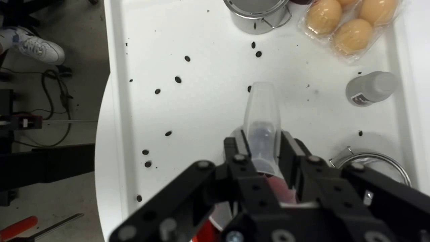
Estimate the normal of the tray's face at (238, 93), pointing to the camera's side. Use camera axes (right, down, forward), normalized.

(-0.18, -0.03, -0.98)

